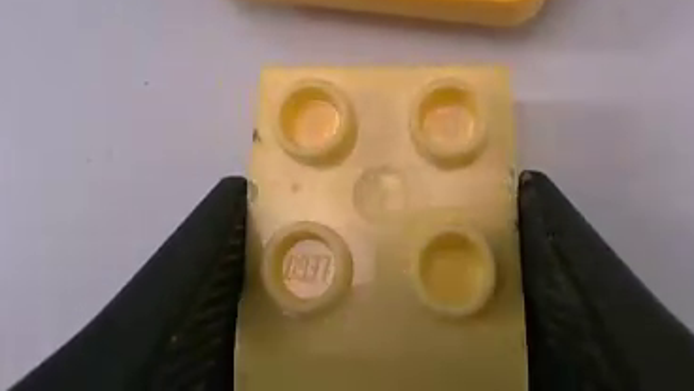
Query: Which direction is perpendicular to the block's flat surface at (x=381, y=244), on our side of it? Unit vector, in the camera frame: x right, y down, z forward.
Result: x=-0.12, y=-0.08, z=-0.99
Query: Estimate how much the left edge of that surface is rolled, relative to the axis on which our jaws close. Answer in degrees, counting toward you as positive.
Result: -4
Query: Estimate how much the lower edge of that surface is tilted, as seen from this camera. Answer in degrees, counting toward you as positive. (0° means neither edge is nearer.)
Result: 1
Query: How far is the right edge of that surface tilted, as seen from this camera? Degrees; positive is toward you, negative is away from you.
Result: 4
